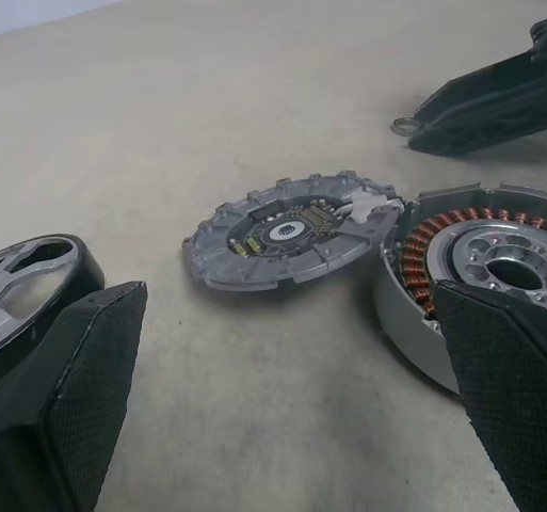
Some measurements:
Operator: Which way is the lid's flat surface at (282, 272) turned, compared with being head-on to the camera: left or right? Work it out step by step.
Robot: Normal (right, down, forward): (-0.27, -0.83, -0.48)
Result: left
